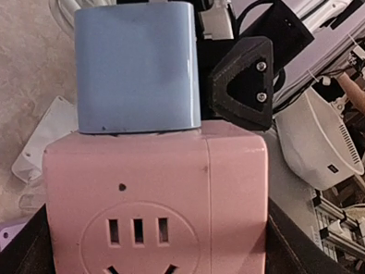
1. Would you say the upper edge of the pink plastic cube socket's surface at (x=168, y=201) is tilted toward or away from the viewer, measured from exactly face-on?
Toward
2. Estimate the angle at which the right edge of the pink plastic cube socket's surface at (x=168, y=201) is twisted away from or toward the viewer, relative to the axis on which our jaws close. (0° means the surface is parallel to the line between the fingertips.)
2° away
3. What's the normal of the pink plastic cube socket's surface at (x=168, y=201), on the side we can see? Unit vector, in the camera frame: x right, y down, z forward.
[0.11, 0.11, -0.99]
